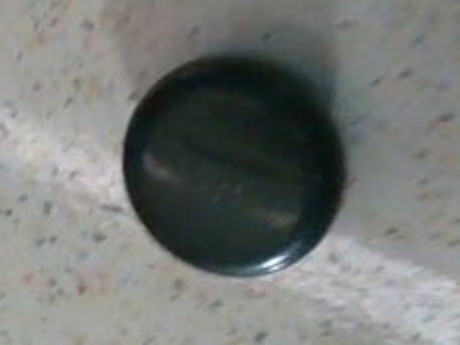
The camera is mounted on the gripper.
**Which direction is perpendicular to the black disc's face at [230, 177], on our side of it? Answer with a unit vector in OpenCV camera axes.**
[-0.23, 0.24, -0.94]

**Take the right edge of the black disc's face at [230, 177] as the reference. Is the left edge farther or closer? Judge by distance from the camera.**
farther

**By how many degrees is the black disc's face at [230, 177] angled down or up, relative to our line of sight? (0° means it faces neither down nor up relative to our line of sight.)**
15° down

